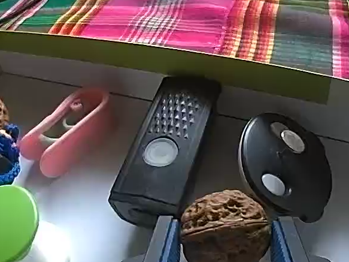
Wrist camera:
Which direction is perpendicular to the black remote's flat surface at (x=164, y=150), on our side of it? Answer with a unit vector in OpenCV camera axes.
x=-0.15, y=-0.64, z=-0.75
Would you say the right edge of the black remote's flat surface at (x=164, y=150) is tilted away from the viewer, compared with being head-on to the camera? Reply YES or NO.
NO
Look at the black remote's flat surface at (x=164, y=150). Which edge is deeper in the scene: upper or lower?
Upper
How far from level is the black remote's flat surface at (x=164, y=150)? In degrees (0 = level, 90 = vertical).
2 degrees
